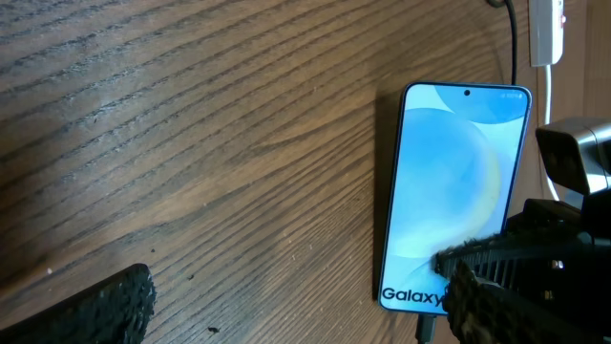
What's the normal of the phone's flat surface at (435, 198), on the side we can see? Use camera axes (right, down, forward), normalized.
[-0.05, 0.24, -0.97]
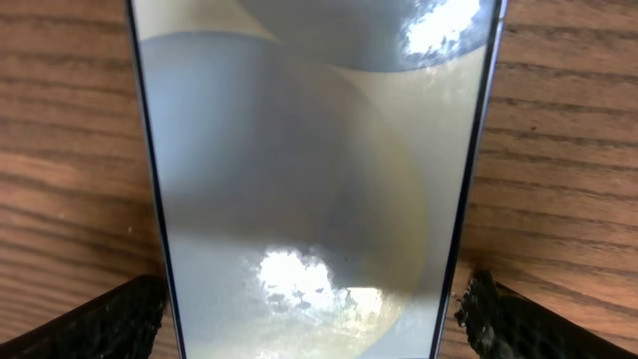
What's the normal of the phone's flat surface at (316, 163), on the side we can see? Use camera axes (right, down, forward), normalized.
[-0.02, 0.36, -0.93]
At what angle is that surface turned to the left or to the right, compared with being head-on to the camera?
2° left
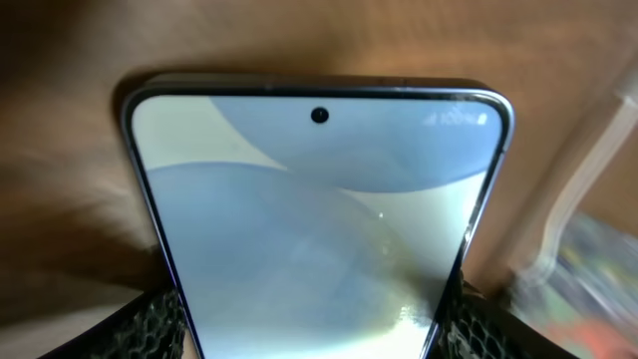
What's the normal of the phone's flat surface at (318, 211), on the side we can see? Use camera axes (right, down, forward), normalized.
[0.03, 0.51, -0.86]
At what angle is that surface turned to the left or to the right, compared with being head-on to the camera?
2° right
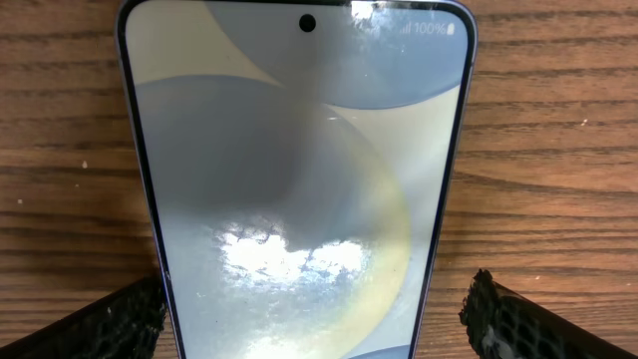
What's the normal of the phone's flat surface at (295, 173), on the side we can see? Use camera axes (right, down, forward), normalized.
[0.09, 0.36, -0.93]
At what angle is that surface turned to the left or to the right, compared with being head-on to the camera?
2° right
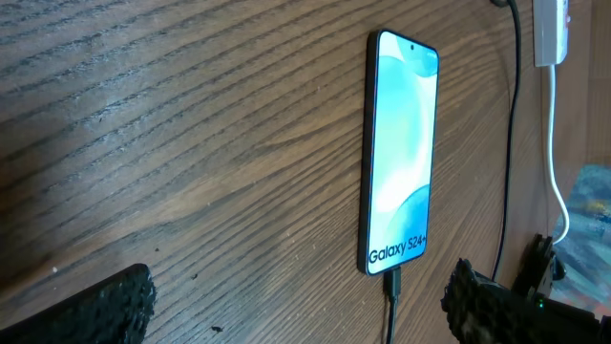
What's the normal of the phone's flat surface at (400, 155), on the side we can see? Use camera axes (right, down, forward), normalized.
[0.63, 0.10, -0.77]
